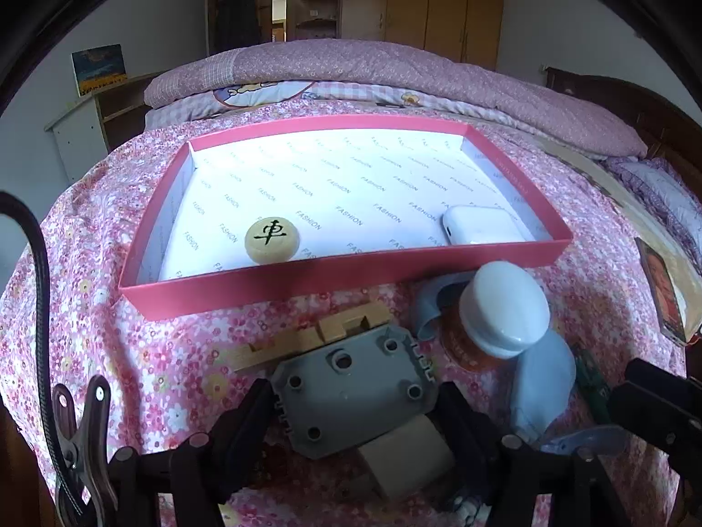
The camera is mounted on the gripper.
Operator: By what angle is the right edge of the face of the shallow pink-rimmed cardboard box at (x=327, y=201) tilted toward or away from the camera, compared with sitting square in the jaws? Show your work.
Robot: Normal (right, down, forward): (0.06, -0.64, -0.76)
Line between the fingertips: (1.00, 0.01, 0.01)
Result: away by 3 deg
